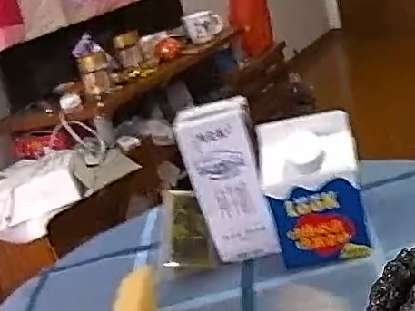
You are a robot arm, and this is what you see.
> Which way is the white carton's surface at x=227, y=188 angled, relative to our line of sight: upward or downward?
Down.
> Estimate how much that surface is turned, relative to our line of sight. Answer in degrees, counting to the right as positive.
-4
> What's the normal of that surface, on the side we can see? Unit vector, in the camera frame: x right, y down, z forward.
(-0.10, 0.39, -0.91)
